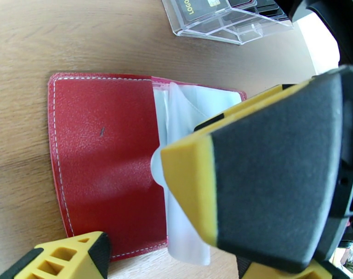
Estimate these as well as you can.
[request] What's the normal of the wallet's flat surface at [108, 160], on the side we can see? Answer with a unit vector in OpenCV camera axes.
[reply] x=0.55, y=-0.07, z=-0.83
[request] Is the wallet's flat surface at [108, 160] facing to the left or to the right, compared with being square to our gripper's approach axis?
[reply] To the right
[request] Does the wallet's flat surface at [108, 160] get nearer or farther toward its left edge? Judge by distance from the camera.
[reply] Nearer
